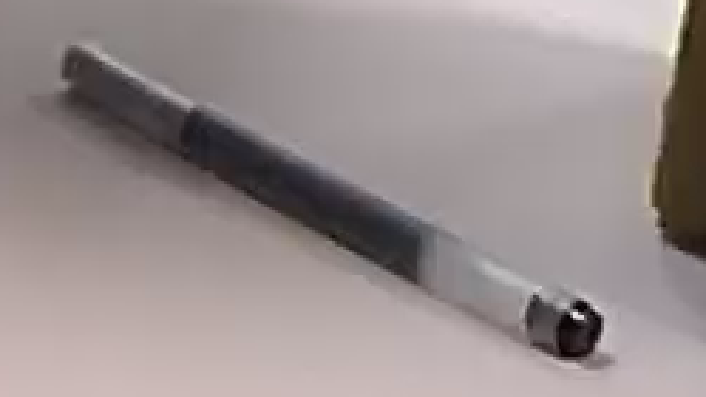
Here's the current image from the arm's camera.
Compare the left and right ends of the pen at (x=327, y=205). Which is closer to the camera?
right
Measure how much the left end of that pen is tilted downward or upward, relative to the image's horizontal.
28 degrees up
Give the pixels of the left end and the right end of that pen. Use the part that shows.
(x=62, y=61) and (x=599, y=344)
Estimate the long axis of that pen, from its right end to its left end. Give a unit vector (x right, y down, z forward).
x=-0.71, y=-0.34, z=0.62
